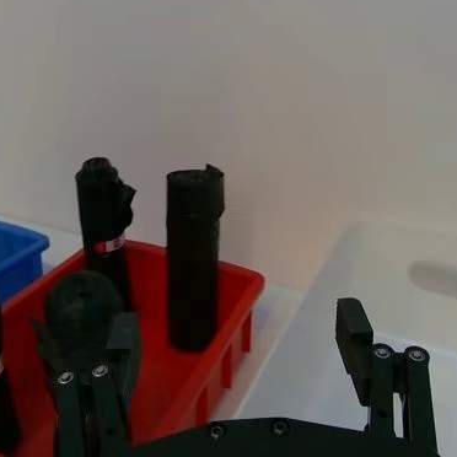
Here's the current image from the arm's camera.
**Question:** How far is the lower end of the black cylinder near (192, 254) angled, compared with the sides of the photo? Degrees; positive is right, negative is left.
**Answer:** -1

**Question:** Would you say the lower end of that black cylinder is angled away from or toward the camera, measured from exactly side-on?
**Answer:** Away.

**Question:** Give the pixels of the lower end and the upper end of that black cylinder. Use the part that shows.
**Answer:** (190, 350) and (194, 164)

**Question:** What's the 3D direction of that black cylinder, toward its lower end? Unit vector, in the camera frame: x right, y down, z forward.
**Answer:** x=-0.04, y=0.89, z=0.45

